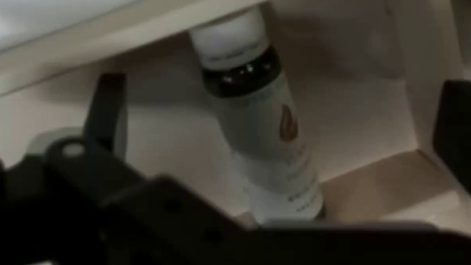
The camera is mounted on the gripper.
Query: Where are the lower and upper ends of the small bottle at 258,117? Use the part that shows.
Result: 295,225 and 222,17
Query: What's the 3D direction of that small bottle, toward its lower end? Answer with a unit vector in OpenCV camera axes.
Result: [0.30, 0.83, 0.47]
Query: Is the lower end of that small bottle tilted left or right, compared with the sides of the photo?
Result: right
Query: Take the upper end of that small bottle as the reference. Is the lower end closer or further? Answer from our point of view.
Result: further
